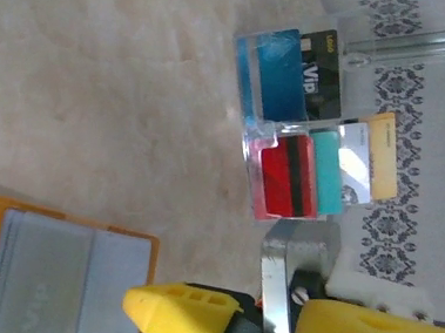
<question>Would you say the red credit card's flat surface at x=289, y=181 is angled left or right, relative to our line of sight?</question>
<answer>Right</answer>
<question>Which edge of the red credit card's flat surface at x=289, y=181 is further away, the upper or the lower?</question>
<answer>Lower</answer>
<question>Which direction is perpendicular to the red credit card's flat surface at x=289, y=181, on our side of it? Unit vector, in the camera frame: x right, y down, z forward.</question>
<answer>x=0.11, y=0.27, z=-0.96</answer>
